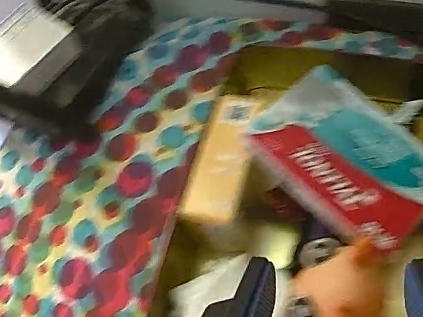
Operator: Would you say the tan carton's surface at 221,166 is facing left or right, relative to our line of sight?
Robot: Left.
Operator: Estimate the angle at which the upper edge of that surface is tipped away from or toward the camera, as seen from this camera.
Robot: 30 degrees away.
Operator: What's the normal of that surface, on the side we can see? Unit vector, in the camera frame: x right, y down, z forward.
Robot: (-0.20, -0.51, -0.84)
